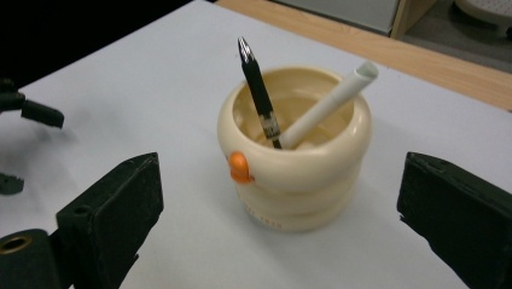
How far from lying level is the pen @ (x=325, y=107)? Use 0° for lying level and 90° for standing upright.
46 deg
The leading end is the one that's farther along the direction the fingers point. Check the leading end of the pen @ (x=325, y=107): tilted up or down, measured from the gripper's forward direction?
Down
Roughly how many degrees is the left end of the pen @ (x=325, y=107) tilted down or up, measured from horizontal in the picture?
Down by 39 deg
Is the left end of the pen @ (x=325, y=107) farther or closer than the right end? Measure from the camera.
Farther
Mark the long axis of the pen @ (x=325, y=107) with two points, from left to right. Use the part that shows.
(x=280, y=143) and (x=375, y=66)
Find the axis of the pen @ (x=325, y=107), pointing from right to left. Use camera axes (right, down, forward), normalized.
(-0.61, 0.53, 0.59)
